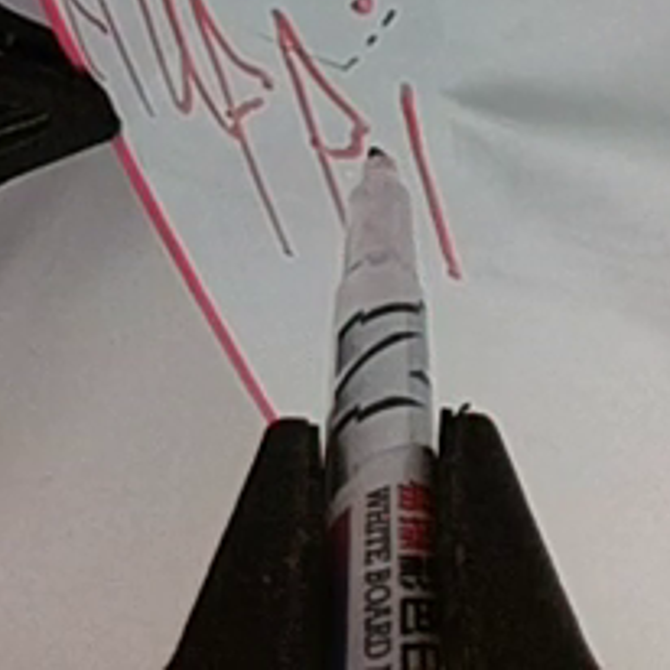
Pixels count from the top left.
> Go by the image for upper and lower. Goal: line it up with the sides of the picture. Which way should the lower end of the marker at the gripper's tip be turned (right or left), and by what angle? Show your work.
Ends: lower (382, 668); upper (380, 151)
Result: 0 deg
